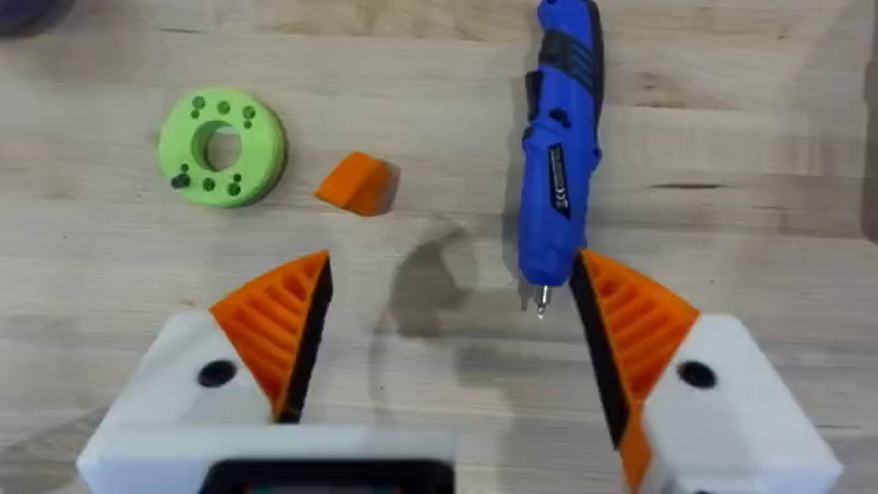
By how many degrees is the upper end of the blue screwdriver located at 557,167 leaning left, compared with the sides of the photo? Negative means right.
-6

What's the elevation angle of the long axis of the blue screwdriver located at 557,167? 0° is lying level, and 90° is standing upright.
3 degrees.

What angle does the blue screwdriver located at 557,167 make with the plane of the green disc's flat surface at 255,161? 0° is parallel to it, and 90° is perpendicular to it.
3 degrees.

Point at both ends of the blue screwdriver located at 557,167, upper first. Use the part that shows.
576,0 and 540,317

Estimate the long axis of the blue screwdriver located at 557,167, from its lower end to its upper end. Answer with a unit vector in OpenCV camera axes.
[0.13, -0.99, 0.05]

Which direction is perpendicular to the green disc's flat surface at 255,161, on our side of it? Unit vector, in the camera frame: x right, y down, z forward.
[-0.05, 0.00, -1.00]

